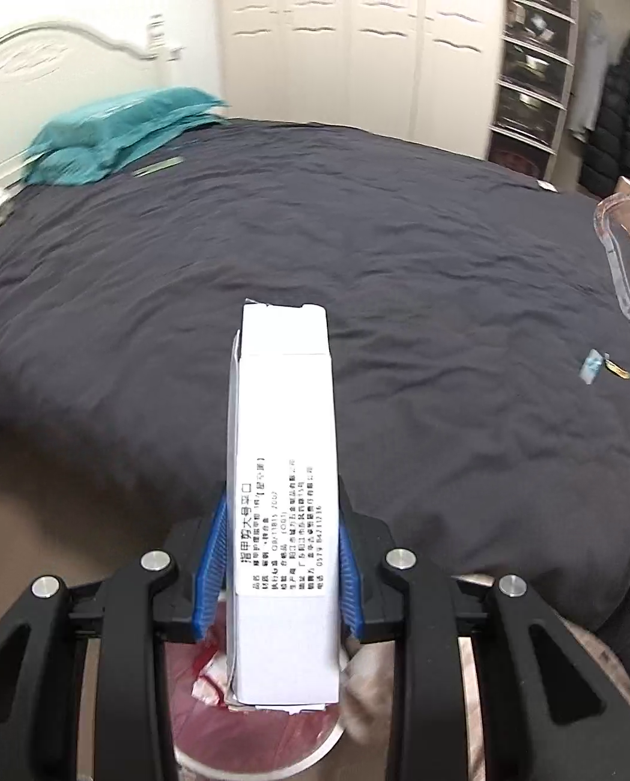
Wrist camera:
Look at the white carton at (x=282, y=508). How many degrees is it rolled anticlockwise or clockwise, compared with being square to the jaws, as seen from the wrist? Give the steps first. Ends: upper (x=281, y=302); lower (x=282, y=709)
Axis, lower to upper (right, down, forward): [-0.04, -0.87, 0.49]
Fingers: [-0.09, -0.23, 0.97]
Result: 0°.
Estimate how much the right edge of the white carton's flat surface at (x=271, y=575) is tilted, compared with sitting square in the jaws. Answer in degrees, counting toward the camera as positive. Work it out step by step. Normal (right, down, forward): [0.03, -0.49, -0.87]
Line between the fingertips: [1.00, 0.01, 0.10]
Result: 3
